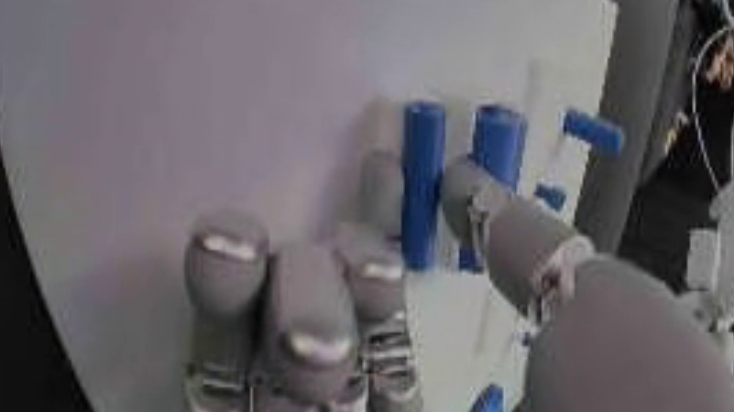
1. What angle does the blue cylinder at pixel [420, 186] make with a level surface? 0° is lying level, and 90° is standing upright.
0 degrees
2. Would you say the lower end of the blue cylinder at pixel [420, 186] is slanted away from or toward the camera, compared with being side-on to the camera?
away
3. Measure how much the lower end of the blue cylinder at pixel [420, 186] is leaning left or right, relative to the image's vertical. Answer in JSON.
{"direction": "left", "degrees": 3}
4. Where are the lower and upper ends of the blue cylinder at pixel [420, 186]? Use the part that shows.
[416, 270] and [425, 101]
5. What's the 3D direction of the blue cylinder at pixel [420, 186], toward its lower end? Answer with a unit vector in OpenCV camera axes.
x=0.01, y=0.91, z=0.42
